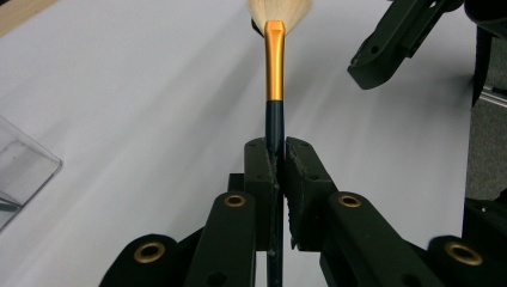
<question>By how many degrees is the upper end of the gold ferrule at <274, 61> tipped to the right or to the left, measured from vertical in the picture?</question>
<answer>0 degrees</answer>
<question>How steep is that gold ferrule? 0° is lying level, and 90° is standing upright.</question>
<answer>29 degrees</answer>
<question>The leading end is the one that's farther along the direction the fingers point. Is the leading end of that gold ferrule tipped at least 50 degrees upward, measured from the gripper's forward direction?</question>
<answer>Yep</answer>
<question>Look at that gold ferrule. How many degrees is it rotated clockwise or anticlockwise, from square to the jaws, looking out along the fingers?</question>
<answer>0 degrees</answer>
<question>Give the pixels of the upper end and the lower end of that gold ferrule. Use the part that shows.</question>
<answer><274, 20> and <275, 99></answer>
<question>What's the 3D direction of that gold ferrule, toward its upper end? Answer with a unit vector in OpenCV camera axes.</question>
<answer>[0.00, -1.00, 0.03]</answer>
